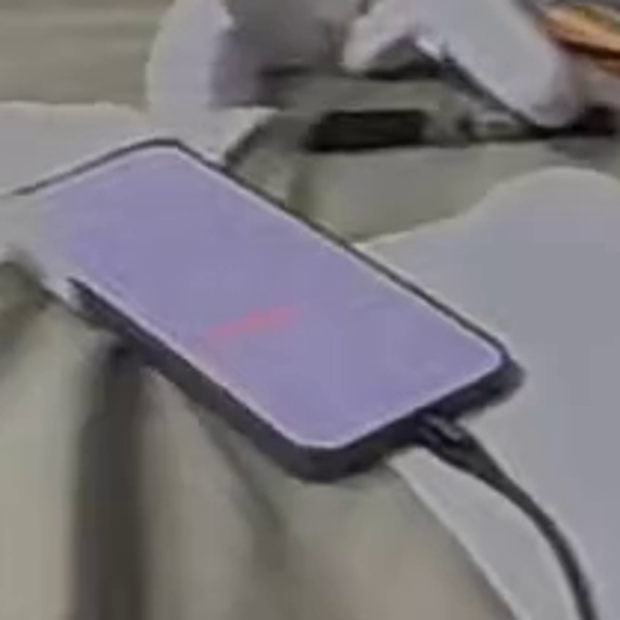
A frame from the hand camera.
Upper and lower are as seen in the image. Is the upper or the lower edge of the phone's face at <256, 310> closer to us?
lower
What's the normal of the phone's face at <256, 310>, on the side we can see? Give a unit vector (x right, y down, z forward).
x=0.03, y=-0.85, z=-0.53
